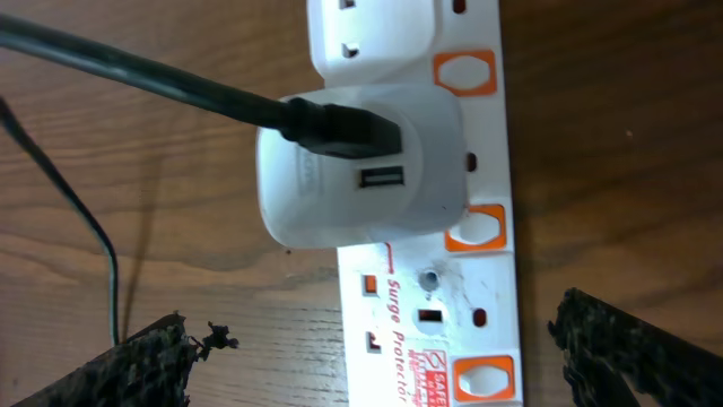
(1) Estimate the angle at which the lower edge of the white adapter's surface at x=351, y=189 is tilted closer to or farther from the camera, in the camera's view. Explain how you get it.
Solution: Normal (right, down, forward): x=-0.36, y=0.08, z=-0.93
Result: 3° farther from the camera.
